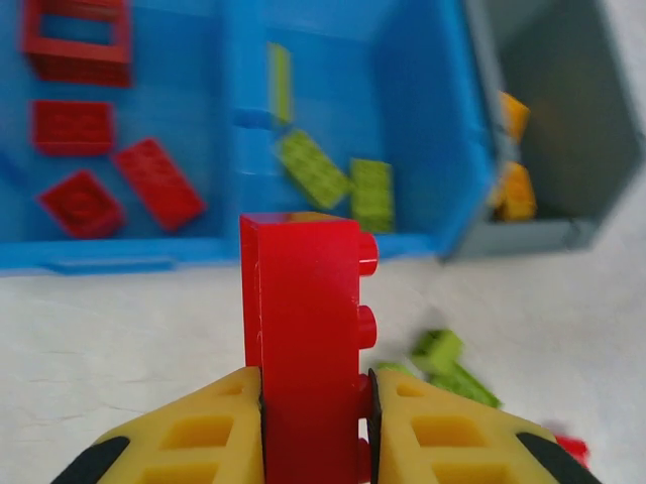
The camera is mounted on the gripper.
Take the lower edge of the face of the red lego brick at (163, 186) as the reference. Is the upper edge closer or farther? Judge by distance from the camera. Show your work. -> Normal (right, down, forward): [0.33, -0.20, -0.92]
Result: Farther
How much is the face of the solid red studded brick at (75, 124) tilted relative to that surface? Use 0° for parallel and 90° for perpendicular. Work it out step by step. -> Normal (right, down, forward): [0.40, -0.06, -0.91]
Other normal: [0.33, -0.20, -0.92]
Result: 9°
